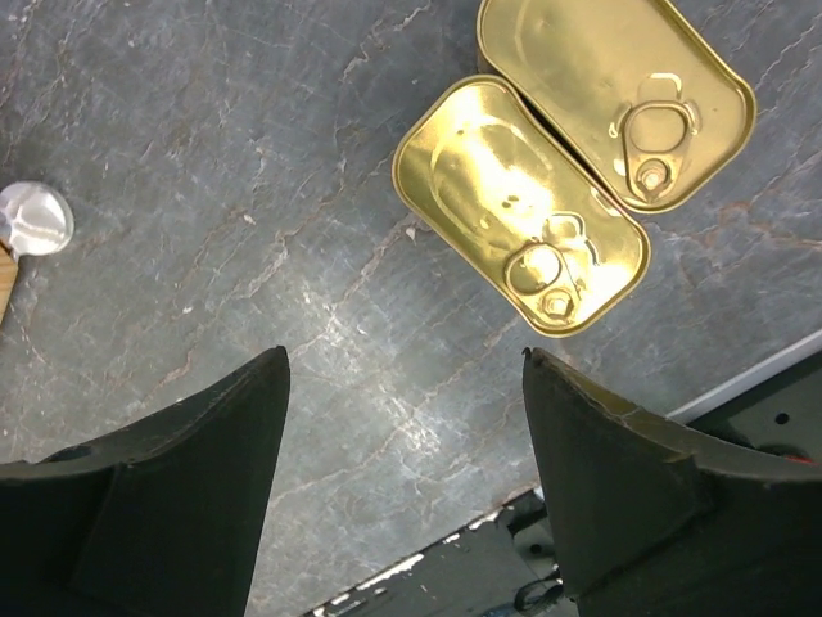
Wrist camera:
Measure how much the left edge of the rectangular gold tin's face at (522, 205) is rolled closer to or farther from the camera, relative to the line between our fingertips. 5 degrees farther.
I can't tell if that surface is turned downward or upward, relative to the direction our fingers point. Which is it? Up.
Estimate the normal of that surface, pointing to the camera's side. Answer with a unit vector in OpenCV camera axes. (-0.08, 0.29, -0.95)
